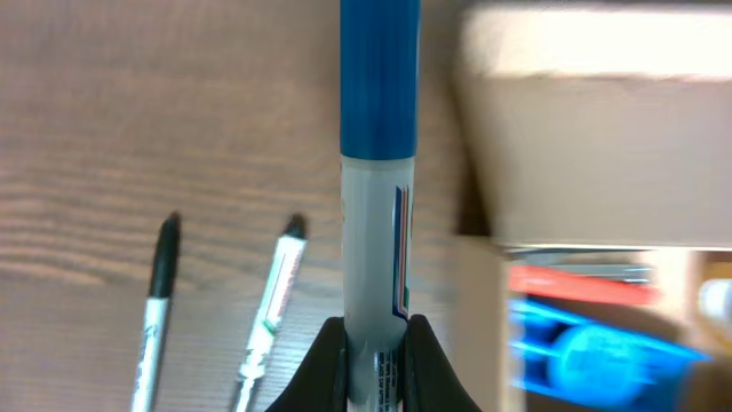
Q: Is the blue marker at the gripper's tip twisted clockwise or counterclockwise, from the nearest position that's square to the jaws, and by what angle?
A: clockwise by 1°
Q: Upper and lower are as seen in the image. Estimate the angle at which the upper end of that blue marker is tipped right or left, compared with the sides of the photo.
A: right by 2°
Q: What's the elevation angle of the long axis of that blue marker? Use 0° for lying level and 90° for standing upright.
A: 12°
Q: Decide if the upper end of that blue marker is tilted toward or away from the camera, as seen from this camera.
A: toward the camera
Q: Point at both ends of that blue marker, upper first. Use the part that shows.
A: x=383, y=0 and x=372, y=411
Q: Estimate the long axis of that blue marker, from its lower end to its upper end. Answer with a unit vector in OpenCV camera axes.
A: (0.02, -0.98, -0.21)
